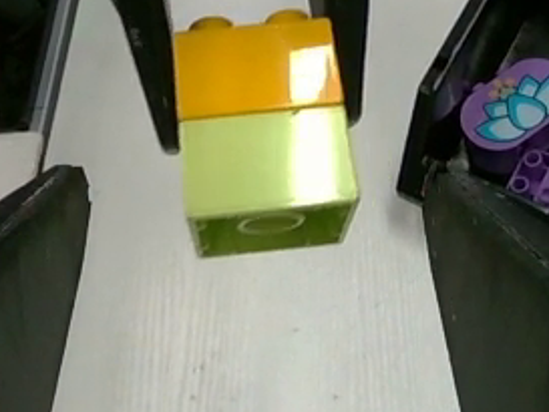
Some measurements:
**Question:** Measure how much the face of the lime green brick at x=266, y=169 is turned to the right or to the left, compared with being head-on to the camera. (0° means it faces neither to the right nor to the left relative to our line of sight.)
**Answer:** 2° right

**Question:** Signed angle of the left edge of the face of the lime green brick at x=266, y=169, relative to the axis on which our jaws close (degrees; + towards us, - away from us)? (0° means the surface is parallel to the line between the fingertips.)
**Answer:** 2

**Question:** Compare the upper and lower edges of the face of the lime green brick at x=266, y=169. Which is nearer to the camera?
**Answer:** Lower

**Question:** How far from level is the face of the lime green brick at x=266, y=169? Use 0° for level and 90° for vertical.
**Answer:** 18°

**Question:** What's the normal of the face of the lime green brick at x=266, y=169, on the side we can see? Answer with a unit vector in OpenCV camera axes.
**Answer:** x=0.03, y=-0.26, z=-0.97

